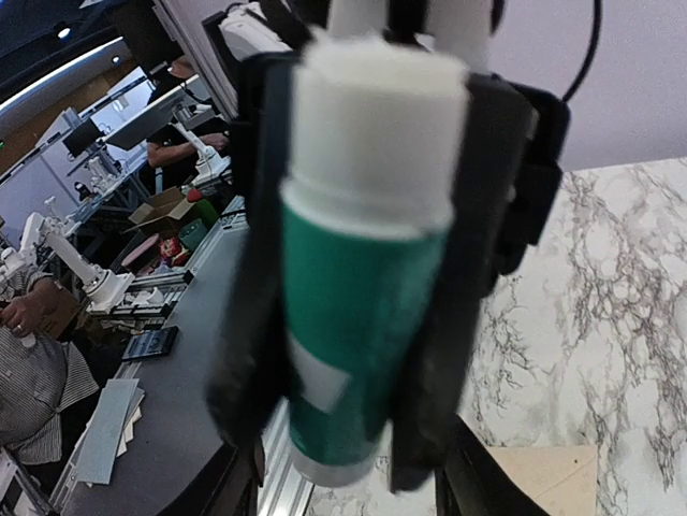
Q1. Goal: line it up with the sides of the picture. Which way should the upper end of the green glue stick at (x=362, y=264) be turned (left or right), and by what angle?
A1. turn it left by 7°

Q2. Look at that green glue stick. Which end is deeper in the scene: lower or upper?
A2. the lower end

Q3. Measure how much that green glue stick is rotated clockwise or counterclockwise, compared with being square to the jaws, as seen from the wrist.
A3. clockwise by 5°

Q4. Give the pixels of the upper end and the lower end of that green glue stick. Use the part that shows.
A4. (x=386, y=41) and (x=331, y=487)

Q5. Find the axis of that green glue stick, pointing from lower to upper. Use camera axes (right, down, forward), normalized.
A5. [0.08, -0.87, -0.48]

